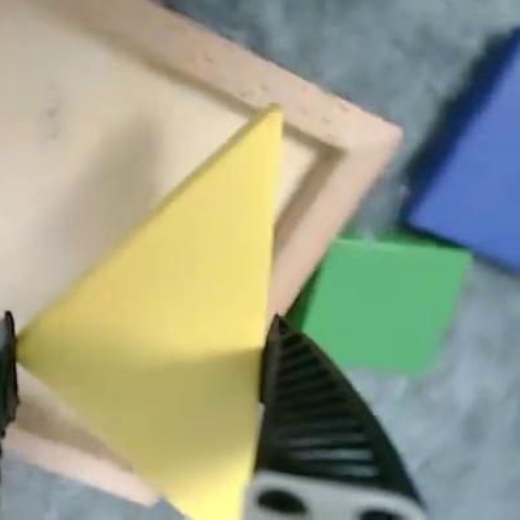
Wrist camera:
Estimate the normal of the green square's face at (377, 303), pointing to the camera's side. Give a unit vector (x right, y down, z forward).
x=0.19, y=0.55, z=-0.82
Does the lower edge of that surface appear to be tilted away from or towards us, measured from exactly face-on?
Away from us
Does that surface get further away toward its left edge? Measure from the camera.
No
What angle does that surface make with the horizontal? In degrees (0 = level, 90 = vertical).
1 deg
